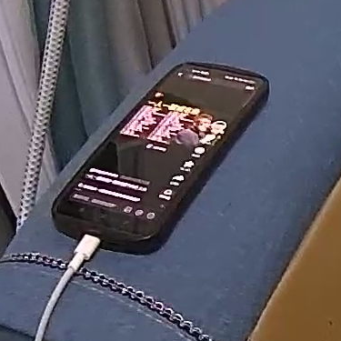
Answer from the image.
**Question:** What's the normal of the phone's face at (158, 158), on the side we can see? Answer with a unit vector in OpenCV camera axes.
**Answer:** (-0.13, -0.77, -0.62)

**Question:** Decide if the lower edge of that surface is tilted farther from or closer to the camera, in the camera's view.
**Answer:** Closer.

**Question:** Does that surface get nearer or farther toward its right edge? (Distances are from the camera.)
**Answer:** Nearer.

